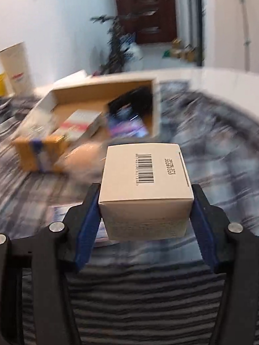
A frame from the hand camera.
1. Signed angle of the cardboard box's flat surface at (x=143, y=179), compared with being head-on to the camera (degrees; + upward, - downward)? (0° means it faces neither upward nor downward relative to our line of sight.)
43
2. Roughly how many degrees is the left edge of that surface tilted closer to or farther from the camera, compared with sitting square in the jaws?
2 degrees farther
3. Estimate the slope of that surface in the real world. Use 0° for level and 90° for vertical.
4 degrees
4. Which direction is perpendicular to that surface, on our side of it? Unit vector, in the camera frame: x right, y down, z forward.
(-0.07, -0.71, -0.70)
